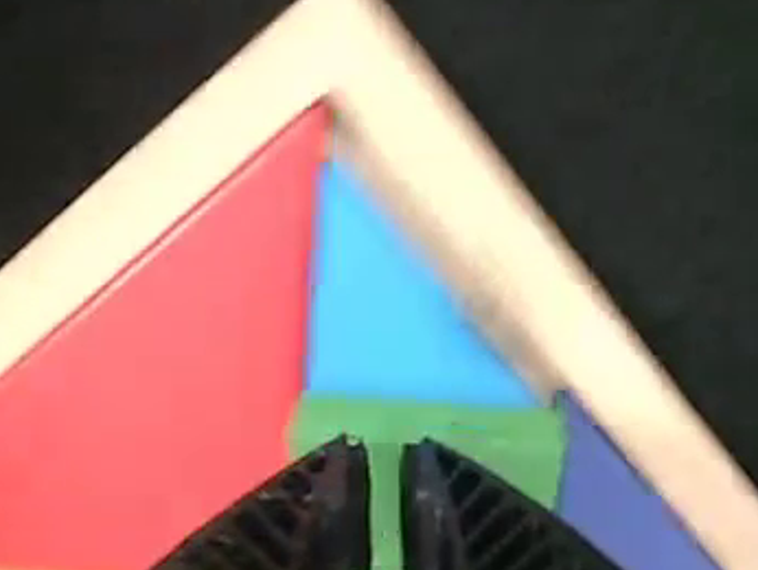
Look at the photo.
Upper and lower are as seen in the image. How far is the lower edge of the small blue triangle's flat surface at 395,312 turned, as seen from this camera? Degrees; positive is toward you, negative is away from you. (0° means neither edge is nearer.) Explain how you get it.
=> Normal (right, down, forward): [-0.02, 0.25, -0.97]
Result: -16
